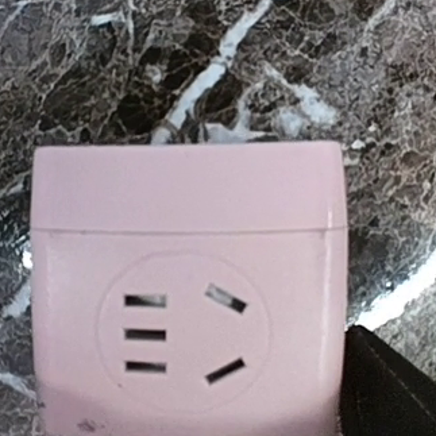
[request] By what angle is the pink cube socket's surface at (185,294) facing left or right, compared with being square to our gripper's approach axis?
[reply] 8° left.
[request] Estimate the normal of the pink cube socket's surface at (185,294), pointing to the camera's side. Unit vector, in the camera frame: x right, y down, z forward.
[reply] [0.00, 0.05, -1.00]
